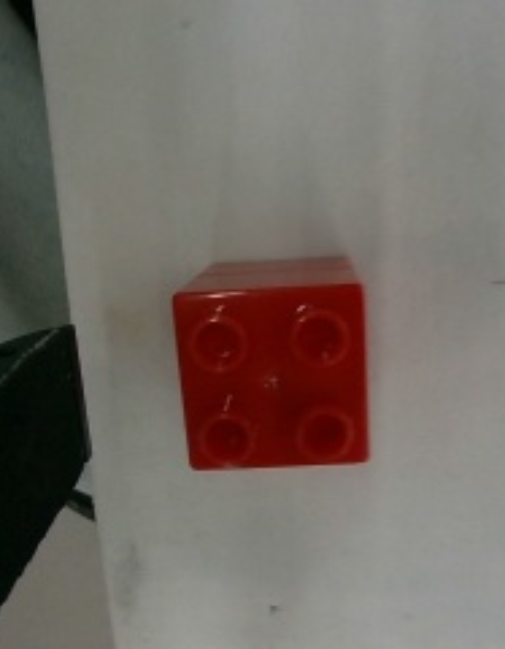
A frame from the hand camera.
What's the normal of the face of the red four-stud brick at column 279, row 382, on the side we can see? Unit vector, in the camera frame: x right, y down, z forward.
x=-0.08, y=0.22, z=-0.97
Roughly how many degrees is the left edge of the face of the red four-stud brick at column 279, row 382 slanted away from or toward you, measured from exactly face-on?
Away by 2 degrees.
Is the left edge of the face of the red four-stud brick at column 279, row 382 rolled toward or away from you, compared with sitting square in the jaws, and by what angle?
Away by 1 degree.
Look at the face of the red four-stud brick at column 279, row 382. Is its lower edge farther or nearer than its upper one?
Farther.
